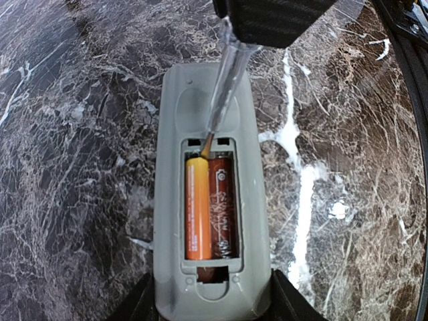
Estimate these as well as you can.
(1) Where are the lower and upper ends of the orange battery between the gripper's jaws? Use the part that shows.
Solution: column 199, row 259 and column 195, row 157
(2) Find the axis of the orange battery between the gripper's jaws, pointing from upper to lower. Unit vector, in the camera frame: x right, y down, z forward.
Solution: [0.05, 0.94, -0.34]
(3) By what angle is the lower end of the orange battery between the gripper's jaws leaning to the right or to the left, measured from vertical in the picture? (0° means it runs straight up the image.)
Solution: Right by 2°.
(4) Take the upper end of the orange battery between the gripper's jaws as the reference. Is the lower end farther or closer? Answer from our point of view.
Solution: Closer.
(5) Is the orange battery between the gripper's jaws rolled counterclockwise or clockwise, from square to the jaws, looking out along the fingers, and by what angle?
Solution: CCW by 2°.
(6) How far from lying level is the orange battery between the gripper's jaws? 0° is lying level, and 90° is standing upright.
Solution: 1°.
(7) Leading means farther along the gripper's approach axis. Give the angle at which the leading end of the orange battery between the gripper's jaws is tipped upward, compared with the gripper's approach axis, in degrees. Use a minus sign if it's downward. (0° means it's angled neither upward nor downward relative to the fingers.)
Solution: 47
